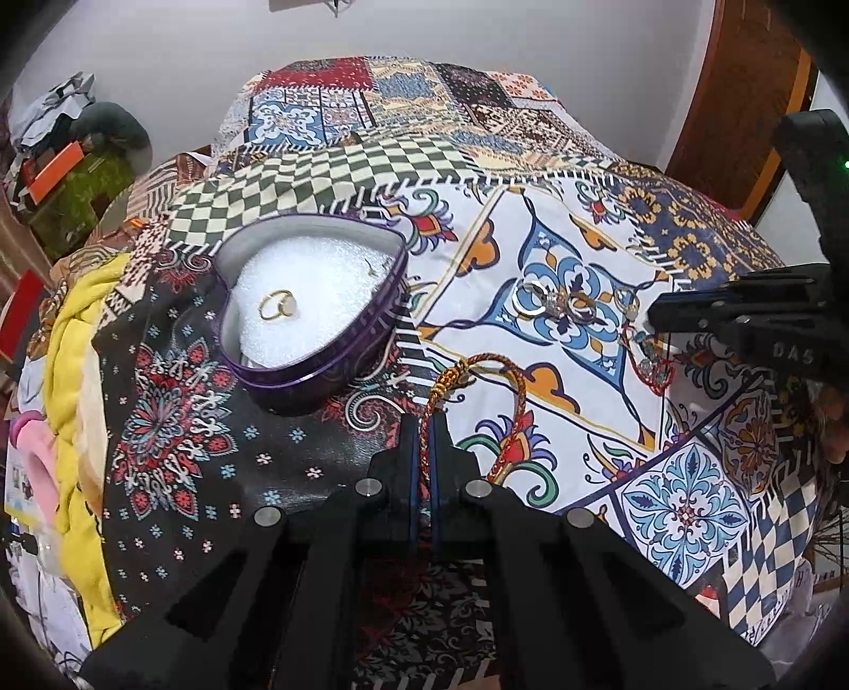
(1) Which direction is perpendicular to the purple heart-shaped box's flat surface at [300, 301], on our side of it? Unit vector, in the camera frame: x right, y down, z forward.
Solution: x=-0.02, y=-0.54, z=-0.84
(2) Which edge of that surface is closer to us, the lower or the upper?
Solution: The lower edge.
